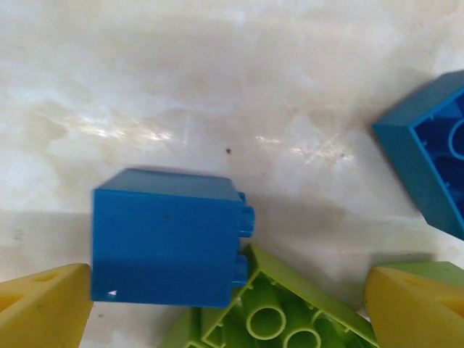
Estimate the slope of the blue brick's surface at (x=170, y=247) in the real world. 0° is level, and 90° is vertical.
1 degree

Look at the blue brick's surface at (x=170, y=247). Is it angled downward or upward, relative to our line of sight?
Downward

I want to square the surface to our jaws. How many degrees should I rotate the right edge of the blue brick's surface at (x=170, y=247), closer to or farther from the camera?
Turn it closer to the camera by 6 degrees

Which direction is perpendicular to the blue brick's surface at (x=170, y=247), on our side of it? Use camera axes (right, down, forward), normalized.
(0.12, 0.19, -0.97)

